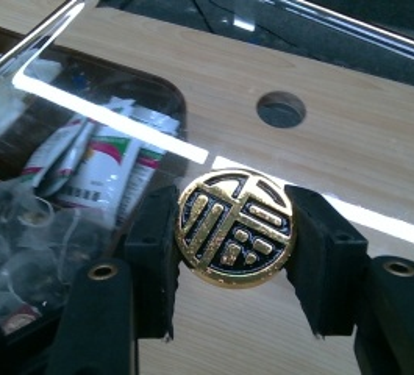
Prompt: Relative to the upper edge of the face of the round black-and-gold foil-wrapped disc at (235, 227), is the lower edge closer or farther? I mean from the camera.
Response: closer

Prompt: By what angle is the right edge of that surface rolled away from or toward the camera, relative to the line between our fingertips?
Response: 3 deg toward

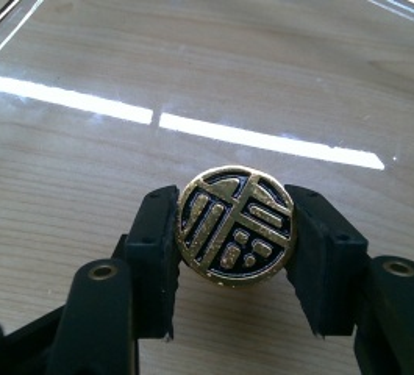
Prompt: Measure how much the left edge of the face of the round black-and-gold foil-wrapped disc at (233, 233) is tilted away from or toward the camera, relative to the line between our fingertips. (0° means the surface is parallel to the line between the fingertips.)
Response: 4 deg away

